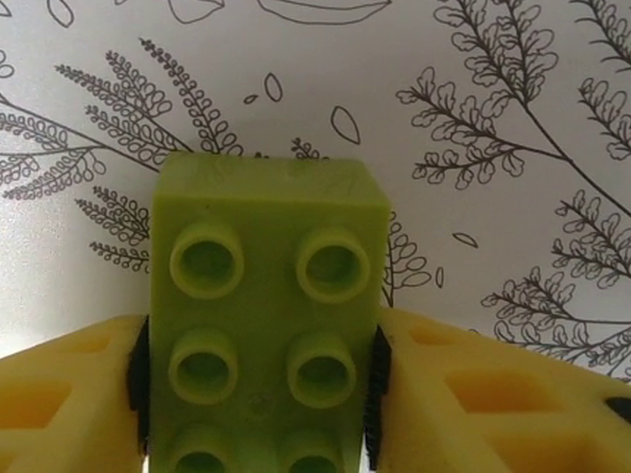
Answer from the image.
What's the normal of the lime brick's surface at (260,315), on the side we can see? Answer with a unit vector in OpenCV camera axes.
[0.11, 0.40, -0.91]
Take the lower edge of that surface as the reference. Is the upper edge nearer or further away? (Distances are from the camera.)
nearer
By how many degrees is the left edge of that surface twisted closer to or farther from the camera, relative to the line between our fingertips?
0 degrees
